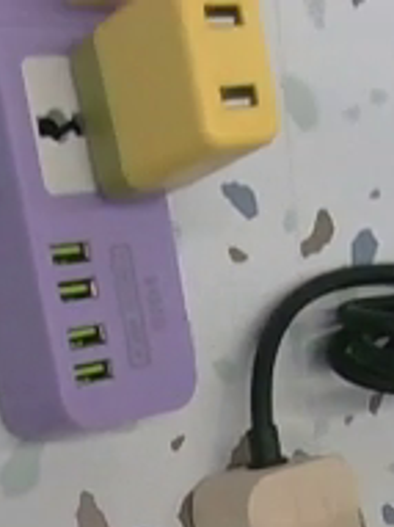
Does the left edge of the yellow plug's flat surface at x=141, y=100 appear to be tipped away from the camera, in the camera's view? yes
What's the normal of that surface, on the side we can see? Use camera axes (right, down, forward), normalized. (-0.72, 0.16, -0.68)
